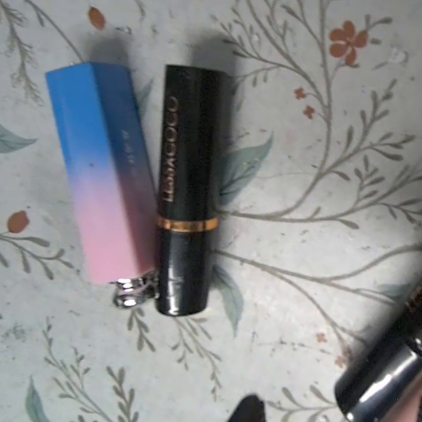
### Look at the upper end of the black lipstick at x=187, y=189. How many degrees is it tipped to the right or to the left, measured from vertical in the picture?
Right by 3°.

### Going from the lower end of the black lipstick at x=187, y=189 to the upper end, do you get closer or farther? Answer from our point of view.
Closer.

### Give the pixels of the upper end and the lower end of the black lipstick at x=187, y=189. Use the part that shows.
x=194, y=67 and x=180, y=316

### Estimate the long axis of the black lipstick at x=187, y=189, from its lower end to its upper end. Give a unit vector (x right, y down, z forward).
x=0.05, y=-0.97, z=-0.24

